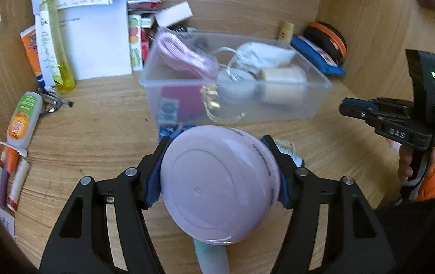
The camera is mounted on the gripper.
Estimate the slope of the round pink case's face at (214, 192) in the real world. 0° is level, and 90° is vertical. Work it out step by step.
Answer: Normal (right, down, forward): (-0.41, 0.00, -0.91)
Up: (0.14, -0.60, -0.79)
Result: 48°
